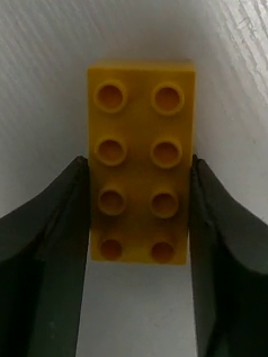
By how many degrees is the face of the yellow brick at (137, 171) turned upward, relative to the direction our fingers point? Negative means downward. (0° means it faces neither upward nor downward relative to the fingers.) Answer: 34
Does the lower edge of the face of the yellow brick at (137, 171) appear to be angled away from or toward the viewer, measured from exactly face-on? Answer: Away.
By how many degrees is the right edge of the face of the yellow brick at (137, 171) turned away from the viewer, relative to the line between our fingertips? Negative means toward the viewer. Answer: -3
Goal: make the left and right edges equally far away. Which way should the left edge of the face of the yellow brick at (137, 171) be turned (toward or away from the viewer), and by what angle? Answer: Turn it 6° toward the viewer.
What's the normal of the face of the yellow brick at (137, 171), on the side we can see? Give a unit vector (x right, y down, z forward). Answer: [-0.11, 0.41, -0.91]
